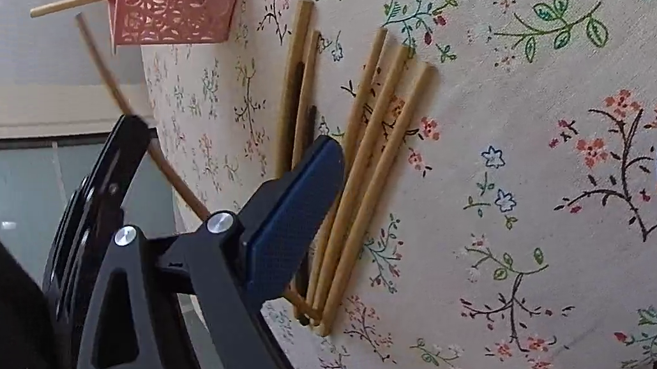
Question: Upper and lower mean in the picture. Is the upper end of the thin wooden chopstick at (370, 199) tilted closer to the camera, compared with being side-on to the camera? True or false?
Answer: True.

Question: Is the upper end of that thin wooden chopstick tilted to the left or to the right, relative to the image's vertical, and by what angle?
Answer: 21° to the right.

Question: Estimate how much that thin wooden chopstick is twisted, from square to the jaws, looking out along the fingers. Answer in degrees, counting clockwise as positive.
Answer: 25

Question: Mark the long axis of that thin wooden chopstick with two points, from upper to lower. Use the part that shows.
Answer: (427, 63) and (321, 334)

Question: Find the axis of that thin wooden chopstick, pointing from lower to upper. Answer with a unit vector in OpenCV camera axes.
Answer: x=0.24, y=-0.71, z=-0.66

